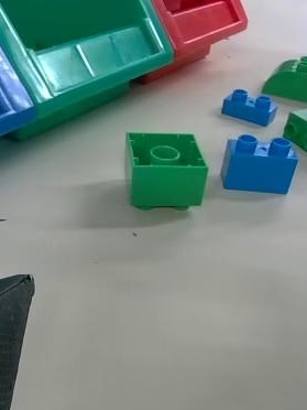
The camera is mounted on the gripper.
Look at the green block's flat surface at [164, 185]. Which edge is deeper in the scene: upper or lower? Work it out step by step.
Normal (right, down, forward): (0.08, 0.60, -0.80)
Result: lower
